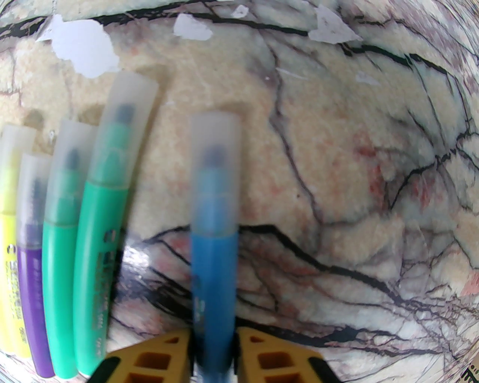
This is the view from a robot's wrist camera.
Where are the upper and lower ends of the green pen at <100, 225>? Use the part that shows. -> <139, 74> and <92, 376>
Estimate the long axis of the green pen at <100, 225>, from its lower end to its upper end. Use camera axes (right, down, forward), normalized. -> (0.27, -0.96, -0.05)
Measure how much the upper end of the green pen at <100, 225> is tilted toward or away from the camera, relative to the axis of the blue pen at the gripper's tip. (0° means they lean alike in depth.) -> 8 degrees toward the camera
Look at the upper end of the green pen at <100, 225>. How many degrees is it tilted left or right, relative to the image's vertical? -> 9 degrees right
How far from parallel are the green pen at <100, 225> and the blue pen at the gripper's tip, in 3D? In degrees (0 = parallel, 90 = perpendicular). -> 15 degrees
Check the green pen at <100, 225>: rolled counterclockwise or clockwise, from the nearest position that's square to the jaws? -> clockwise
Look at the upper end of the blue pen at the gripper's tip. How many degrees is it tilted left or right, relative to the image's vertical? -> 1 degree right
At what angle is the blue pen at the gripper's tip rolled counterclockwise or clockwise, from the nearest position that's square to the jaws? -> 2 degrees clockwise
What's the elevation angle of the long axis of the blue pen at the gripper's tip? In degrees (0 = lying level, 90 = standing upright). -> 4 degrees
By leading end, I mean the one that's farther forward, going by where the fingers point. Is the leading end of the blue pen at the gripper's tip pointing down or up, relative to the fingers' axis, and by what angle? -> 67 degrees up
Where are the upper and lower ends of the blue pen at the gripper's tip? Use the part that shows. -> <216, 111> and <212, 382>
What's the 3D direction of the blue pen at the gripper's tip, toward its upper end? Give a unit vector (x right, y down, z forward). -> (0.02, -1.00, -0.06)
